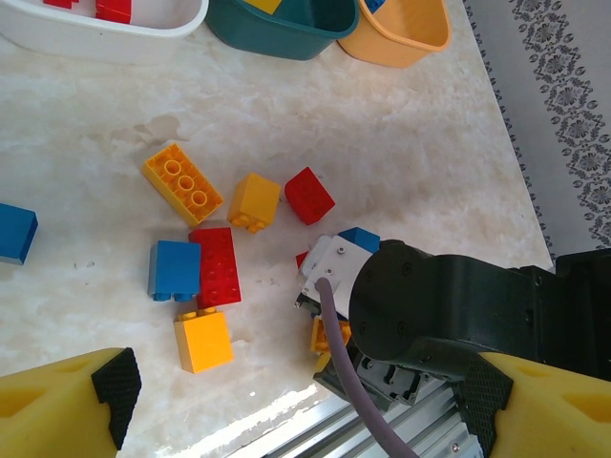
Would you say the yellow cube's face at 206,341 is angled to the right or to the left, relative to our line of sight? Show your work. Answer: Normal (right, down, forward): (0.53, -0.21, -0.82)
Result: to the right
